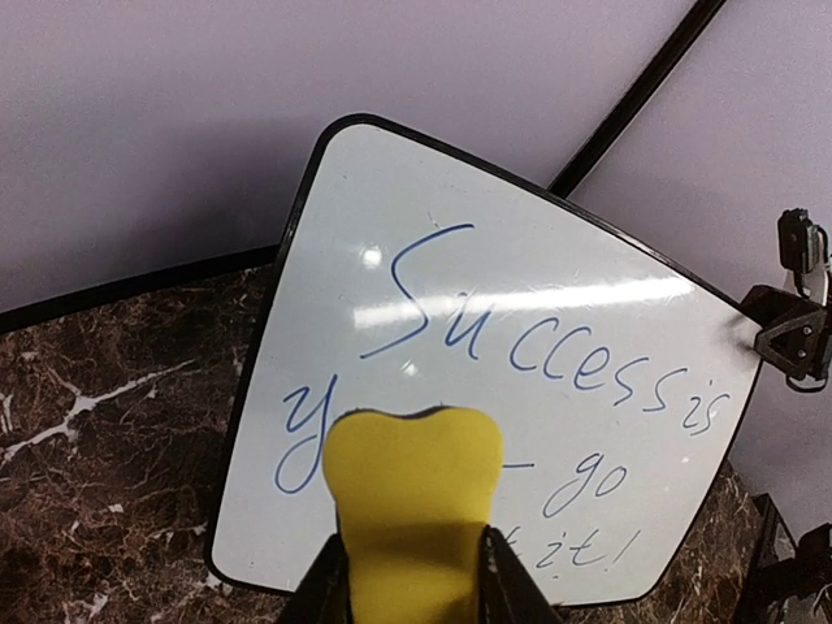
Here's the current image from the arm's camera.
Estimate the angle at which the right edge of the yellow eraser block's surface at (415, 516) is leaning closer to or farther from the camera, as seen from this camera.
4 deg farther.
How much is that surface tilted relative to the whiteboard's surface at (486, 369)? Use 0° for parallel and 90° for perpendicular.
27 deg.
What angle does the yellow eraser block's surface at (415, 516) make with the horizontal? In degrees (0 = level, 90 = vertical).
30 deg.
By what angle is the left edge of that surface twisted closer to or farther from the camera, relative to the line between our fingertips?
4 deg closer.
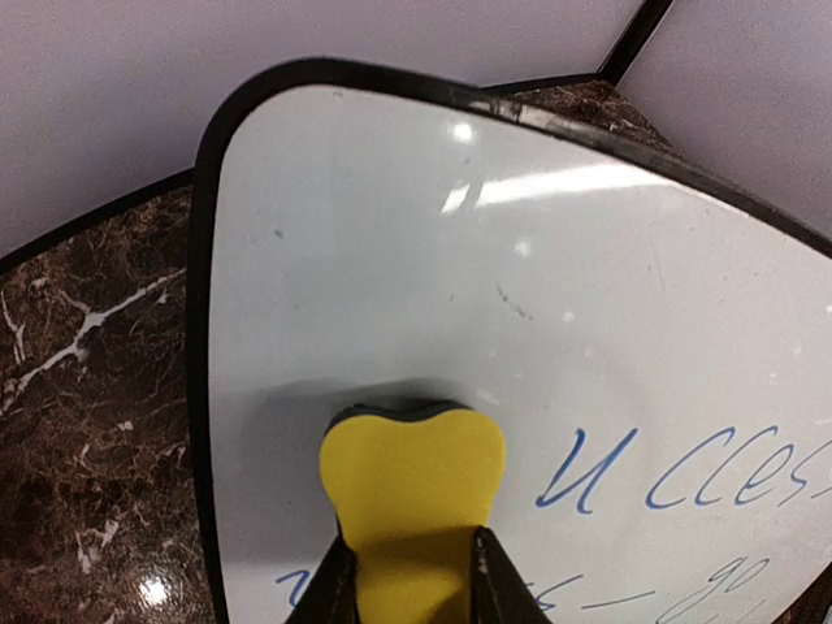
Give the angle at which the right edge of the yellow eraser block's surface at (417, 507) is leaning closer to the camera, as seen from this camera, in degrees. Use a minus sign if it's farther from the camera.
-9
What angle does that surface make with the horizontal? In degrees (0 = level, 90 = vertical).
16 deg.
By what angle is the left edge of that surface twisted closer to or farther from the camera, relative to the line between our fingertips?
9 deg closer.
